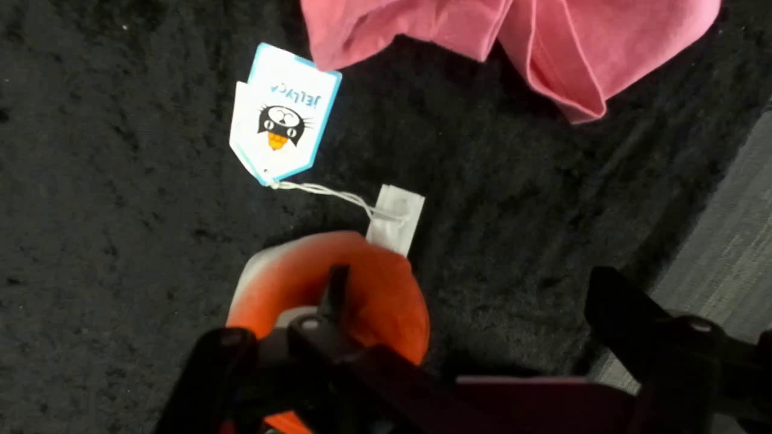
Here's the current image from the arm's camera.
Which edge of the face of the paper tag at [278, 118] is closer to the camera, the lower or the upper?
Upper

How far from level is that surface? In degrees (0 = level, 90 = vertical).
1°

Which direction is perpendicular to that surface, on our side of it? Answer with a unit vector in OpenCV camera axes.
(0.12, 0.41, -0.90)

